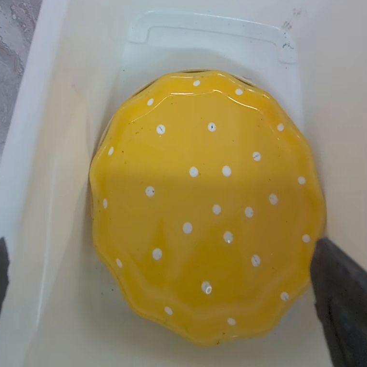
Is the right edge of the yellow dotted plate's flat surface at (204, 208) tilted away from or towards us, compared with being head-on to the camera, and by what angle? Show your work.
Normal (right, down, forward): [0.06, -0.02, -1.00]
Result: 7° away.

